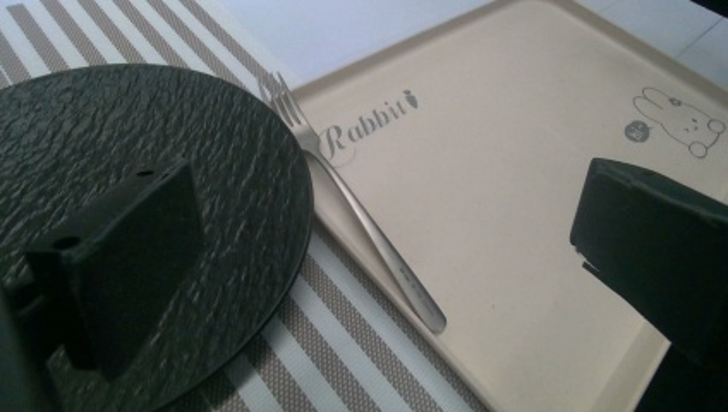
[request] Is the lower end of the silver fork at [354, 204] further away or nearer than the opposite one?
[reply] nearer
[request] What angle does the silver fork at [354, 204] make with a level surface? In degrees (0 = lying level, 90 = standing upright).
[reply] 3 degrees
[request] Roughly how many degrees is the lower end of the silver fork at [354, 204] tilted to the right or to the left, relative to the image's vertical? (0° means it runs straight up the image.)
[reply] to the right by 35 degrees
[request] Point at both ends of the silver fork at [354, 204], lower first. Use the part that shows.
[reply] [442, 330] and [264, 76]
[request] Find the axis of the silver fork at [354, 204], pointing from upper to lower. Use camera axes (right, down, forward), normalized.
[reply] x=0.54, y=0.77, z=-0.34
